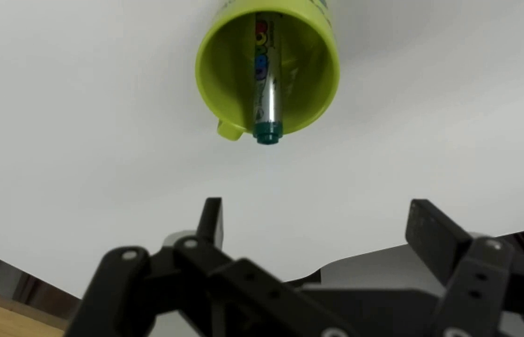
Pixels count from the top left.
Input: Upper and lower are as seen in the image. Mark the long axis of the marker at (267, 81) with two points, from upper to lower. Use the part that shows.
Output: (267, 12) and (268, 144)
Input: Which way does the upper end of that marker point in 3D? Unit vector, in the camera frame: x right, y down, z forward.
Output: [0.00, -0.99, 0.17]
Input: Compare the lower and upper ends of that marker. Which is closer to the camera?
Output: lower
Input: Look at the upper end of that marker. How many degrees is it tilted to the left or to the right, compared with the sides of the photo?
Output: 0 degrees
